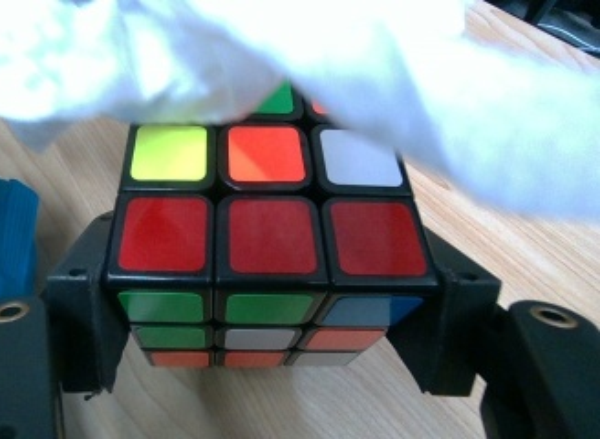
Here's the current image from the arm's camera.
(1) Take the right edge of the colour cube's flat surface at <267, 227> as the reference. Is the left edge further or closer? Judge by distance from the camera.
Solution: Closer.
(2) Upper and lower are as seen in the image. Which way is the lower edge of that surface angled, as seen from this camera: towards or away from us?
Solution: Towards us.
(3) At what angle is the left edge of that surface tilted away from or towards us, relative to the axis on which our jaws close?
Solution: 0°.
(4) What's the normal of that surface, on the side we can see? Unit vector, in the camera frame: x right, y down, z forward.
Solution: [0.20, -0.52, -0.83]
